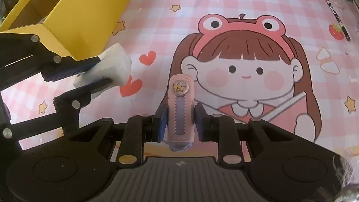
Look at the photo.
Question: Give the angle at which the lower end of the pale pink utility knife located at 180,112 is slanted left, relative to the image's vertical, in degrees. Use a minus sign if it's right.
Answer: 1

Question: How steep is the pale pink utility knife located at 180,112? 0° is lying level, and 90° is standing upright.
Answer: 1°

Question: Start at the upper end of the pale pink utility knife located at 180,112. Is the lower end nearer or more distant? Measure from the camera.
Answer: Nearer

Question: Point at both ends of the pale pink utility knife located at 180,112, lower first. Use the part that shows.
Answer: 180,151 and 181,74

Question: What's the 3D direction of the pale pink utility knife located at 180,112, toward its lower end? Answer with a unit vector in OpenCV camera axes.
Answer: (-0.01, 0.93, -0.36)

